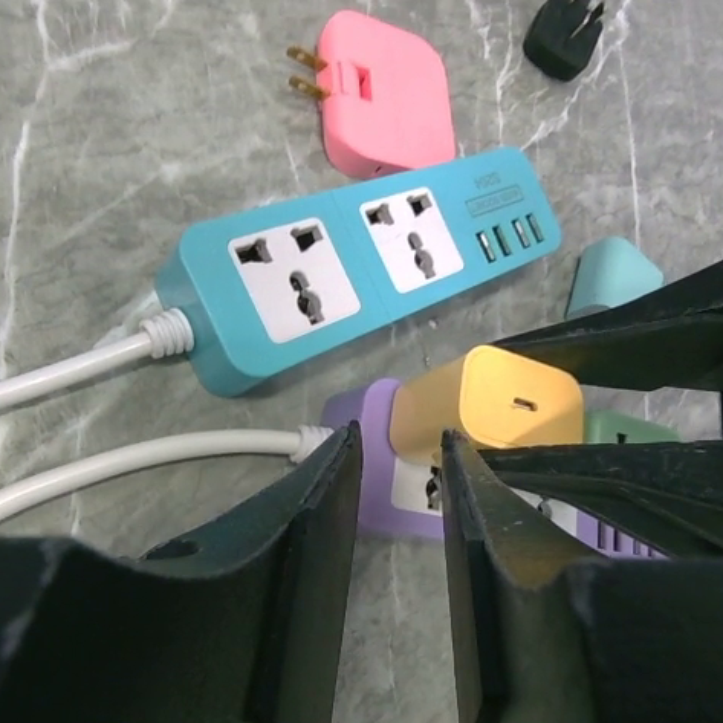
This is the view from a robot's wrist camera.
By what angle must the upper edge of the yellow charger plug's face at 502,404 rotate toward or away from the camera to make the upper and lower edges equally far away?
Turn it toward the camera by 12°.
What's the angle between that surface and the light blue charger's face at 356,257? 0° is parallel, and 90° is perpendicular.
6°.
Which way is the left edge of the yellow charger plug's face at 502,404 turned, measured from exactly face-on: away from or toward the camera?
Toward the camera.
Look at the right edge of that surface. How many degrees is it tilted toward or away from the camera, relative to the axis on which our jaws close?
Away from the camera by 29°.
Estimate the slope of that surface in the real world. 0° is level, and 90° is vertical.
5°.
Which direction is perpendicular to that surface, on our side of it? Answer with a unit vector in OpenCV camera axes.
x=0.38, y=-0.23, z=-0.89
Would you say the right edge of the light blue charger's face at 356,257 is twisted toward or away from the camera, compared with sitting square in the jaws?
Away from the camera.
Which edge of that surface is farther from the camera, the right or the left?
The right edge.
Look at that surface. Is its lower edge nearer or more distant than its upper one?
Nearer.
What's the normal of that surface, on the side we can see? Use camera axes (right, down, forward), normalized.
x=0.47, y=-0.21, z=-0.86
